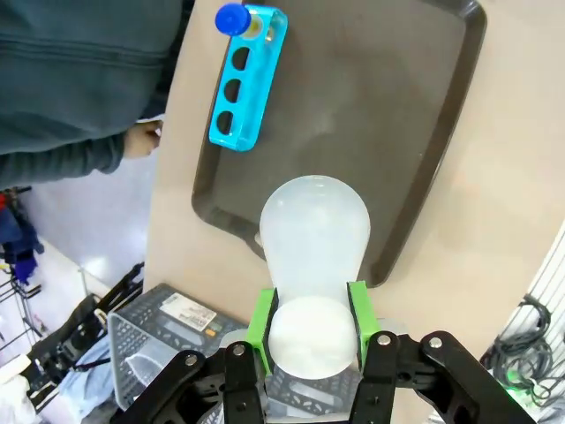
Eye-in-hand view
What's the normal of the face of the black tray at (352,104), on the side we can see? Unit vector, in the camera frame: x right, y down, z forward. [-0.29, 0.30, -0.91]
